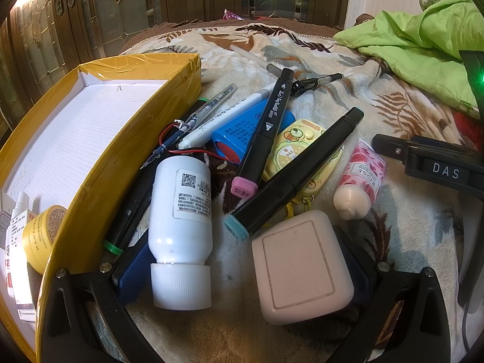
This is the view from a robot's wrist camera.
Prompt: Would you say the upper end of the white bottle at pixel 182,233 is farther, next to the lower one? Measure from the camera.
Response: yep

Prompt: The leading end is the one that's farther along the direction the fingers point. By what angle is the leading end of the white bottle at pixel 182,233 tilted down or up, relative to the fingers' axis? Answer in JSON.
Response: {"direction": "up", "degrees": 46}

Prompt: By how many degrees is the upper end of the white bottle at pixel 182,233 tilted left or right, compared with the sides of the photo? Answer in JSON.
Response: {"direction": "right", "degrees": 1}

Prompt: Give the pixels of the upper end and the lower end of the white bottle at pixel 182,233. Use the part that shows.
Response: 187,156 and 184,310

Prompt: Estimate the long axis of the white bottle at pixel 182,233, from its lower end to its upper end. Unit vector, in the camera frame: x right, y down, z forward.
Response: x=-0.05, y=-0.91, z=0.42

